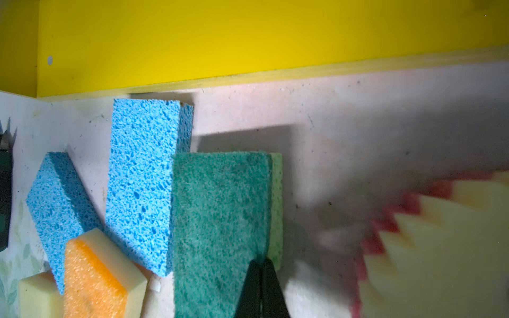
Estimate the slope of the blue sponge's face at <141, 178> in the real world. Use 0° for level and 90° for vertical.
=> 1°
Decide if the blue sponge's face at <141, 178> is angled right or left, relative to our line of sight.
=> left
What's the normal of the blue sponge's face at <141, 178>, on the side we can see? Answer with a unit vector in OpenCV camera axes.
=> [-0.40, -0.01, -0.92]
